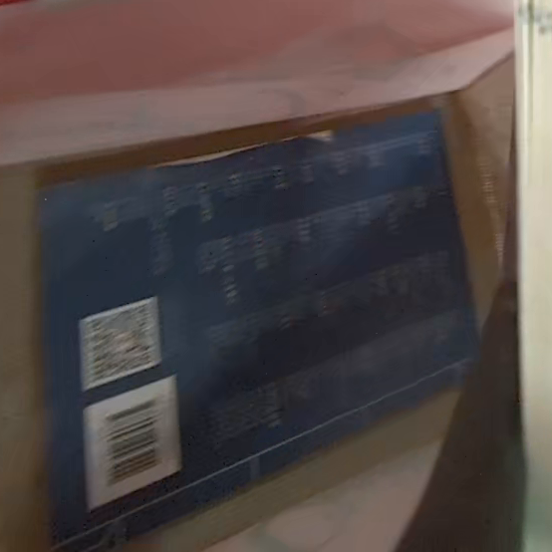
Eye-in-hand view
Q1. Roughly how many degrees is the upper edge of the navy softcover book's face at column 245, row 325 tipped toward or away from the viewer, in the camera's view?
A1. 3 degrees toward the viewer

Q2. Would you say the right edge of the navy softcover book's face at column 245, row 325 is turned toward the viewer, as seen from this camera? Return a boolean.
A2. false

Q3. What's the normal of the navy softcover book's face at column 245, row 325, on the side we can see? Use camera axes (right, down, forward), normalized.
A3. x=0.20, y=0.00, z=-0.98

